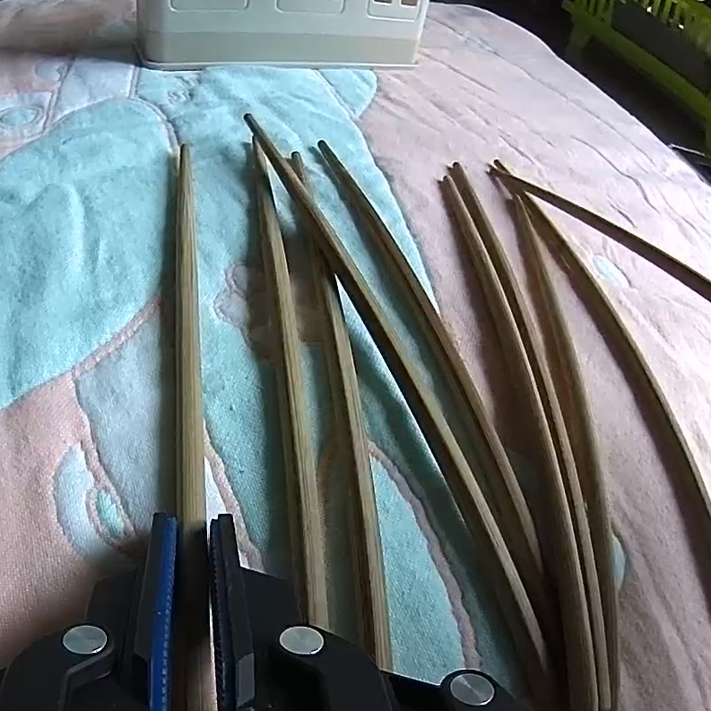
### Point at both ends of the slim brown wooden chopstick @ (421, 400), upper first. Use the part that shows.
(243, 116) and (553, 704)

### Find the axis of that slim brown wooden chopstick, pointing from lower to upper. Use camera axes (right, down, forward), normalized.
x=-0.41, y=-0.78, z=0.47

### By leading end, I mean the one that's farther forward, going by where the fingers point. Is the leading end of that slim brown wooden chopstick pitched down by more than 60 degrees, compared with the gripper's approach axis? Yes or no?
No

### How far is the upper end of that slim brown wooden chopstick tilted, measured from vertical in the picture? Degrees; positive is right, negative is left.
-28

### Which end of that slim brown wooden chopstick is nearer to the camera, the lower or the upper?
Lower

